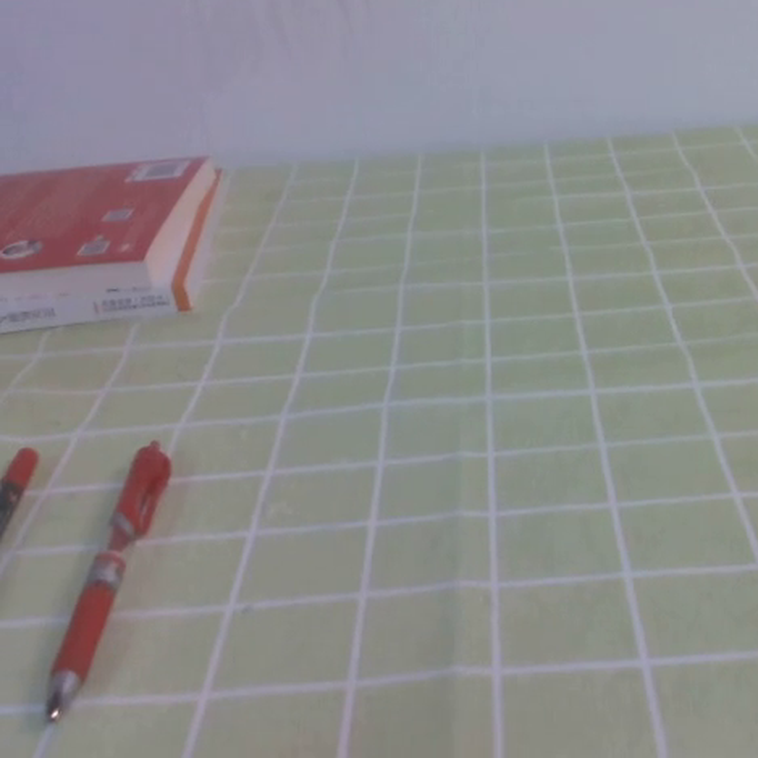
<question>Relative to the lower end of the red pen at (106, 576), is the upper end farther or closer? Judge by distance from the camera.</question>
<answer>Farther</answer>
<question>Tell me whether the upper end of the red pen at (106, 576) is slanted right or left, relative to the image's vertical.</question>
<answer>Right</answer>
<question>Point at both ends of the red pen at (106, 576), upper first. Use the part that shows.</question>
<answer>(160, 443) and (47, 720)</answer>
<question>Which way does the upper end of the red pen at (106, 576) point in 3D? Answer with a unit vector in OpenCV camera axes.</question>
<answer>x=0.05, y=-0.54, z=0.84</answer>
